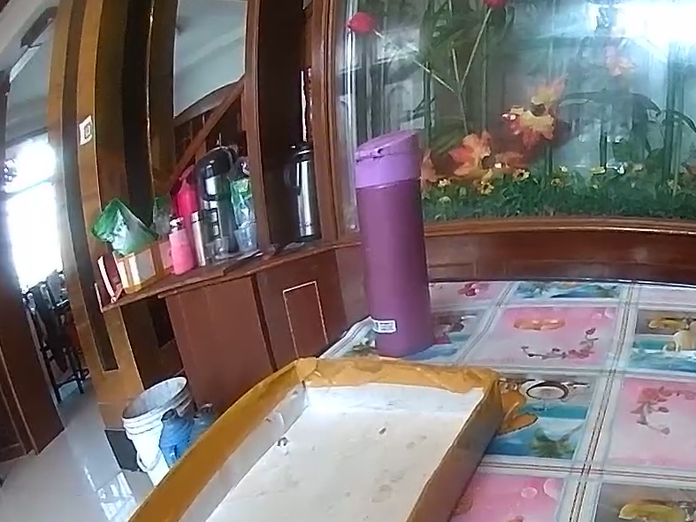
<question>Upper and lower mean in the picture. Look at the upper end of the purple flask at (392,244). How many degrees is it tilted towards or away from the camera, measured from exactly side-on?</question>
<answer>9 degrees towards</answer>
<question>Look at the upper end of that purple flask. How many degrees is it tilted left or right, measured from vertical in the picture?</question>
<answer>6 degrees left</answer>
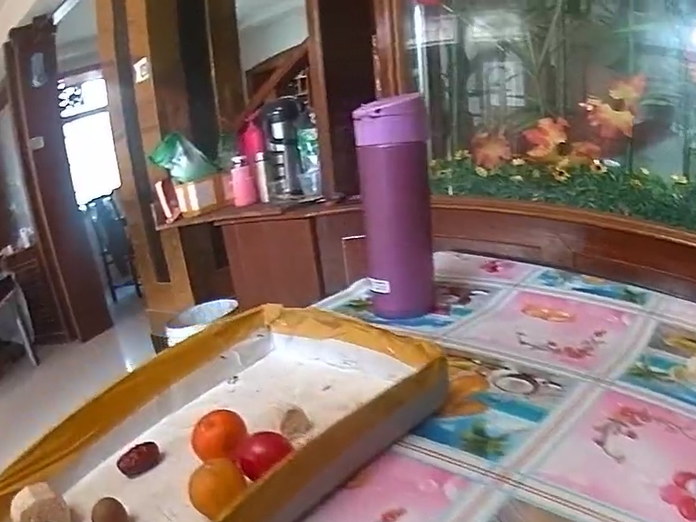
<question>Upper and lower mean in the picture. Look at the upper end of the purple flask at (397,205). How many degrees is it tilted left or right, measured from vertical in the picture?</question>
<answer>5 degrees left</answer>
